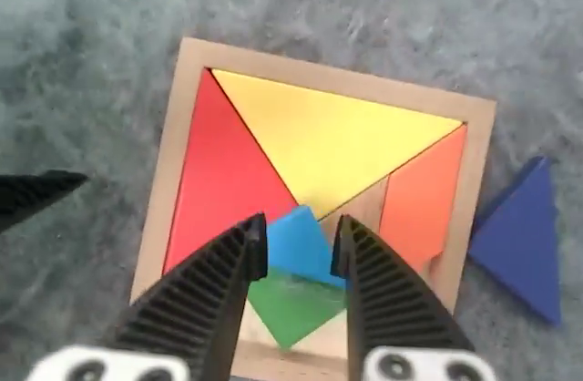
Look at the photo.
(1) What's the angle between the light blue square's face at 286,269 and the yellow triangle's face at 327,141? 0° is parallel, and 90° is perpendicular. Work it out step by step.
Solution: Normal (right, down, forward): (-0.02, 0.19, -0.98)
Other normal: (0.00, 0.09, -1.00)
Result: 6°
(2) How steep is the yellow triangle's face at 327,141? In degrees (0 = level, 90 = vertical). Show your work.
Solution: Normal (right, down, forward): (0.00, 0.09, -1.00)
Up: (0.03, 0.10, -0.99)
Result: 2°
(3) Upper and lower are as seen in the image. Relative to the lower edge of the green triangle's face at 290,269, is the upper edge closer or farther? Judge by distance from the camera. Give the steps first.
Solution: Normal (right, down, forward): (-0.01, 0.19, -0.98)
Result: closer
